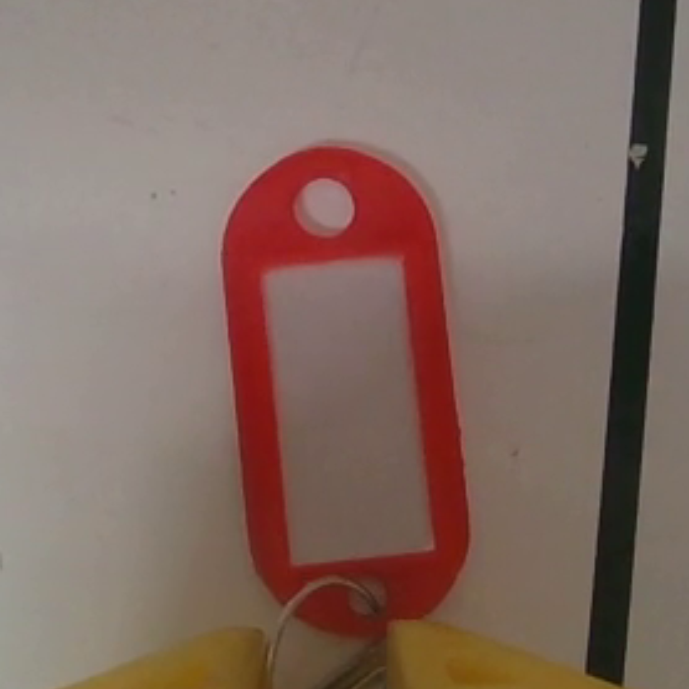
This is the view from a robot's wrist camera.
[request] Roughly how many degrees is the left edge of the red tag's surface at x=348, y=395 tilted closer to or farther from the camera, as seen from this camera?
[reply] closer to the camera by 3 deg
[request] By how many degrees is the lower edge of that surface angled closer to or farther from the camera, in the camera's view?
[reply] 0 deg
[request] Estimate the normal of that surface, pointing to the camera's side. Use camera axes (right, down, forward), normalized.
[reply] x=0.04, y=-0.05, z=-1.00
